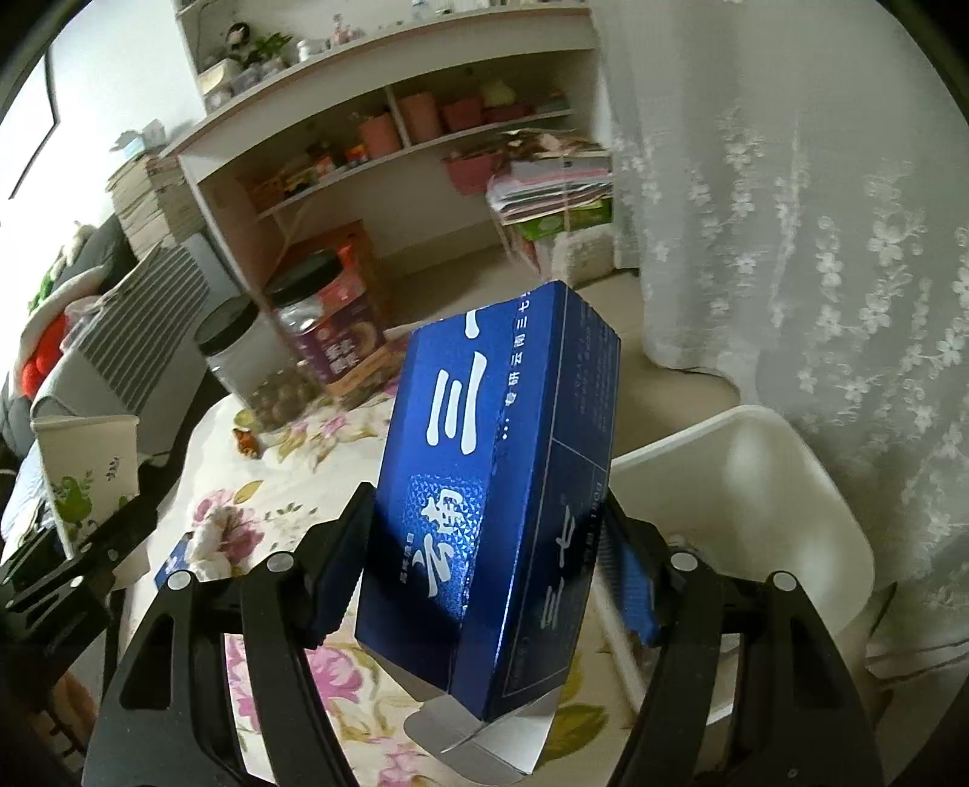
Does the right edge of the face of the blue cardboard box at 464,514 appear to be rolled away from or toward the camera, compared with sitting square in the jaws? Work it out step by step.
Normal (right, down, forward): (-0.56, -0.34, -0.76)
Line between the fingertips: (1.00, 0.00, 0.00)
Result: toward
